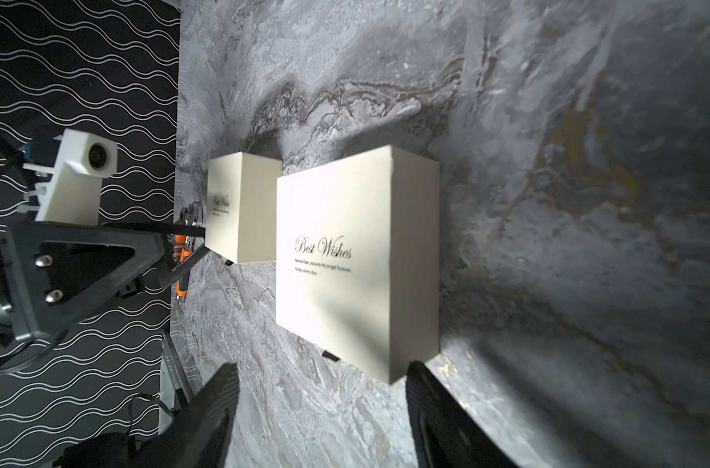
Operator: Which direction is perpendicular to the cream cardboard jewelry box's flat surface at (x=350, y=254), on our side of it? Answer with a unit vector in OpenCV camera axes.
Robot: (-0.67, -0.02, -0.75)
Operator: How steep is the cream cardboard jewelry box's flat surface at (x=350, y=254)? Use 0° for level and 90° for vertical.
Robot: 2 deg
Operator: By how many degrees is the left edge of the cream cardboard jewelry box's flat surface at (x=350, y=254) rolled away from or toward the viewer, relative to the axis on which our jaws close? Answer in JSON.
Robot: {"direction": "away", "degrees": 48}
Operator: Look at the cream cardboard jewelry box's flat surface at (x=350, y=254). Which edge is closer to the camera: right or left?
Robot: right
